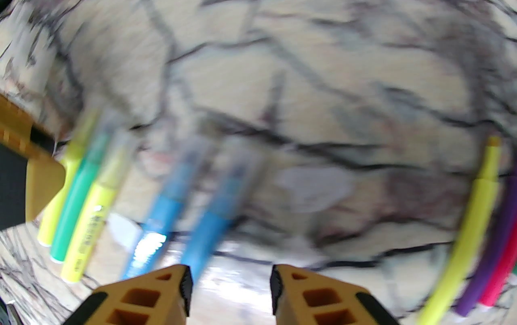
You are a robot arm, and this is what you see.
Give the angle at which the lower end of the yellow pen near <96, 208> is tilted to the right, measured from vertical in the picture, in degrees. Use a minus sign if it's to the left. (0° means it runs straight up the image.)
-22
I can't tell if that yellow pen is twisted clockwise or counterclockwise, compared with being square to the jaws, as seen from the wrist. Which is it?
CW
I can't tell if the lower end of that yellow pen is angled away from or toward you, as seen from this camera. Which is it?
Away
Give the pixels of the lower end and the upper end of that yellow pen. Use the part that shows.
<69, 283> and <130, 133>
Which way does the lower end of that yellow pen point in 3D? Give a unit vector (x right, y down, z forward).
x=-0.50, y=0.86, z=0.09
